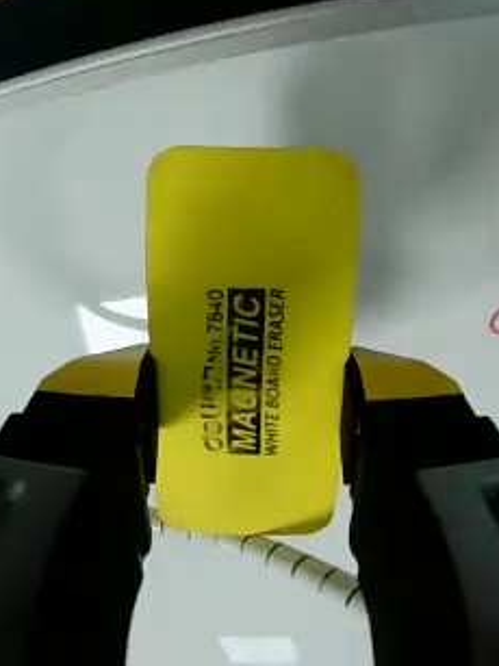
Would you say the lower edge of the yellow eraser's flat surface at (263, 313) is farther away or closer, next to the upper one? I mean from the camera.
farther away
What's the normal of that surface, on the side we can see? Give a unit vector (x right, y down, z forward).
x=-0.01, y=0.26, z=-0.97
